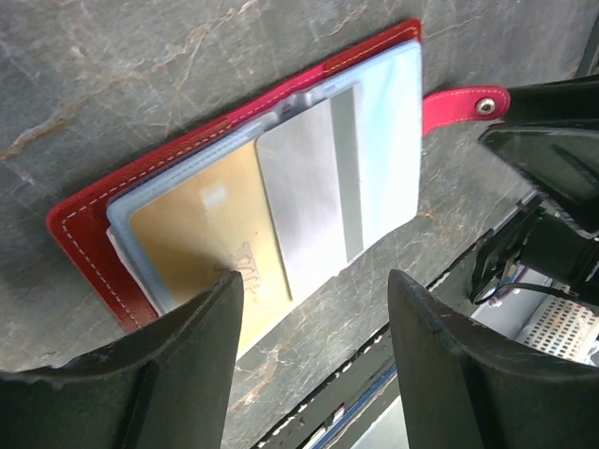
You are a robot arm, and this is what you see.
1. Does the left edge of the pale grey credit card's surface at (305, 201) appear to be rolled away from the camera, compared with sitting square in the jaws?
No.
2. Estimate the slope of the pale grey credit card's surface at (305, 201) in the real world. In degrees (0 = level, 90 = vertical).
1 degree.
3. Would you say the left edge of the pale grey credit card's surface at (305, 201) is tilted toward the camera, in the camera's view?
Yes.
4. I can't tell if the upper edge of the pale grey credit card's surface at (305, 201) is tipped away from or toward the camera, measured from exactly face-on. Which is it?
Toward.
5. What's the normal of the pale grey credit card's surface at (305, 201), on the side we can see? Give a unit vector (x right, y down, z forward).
(0.67, 0.39, -0.63)
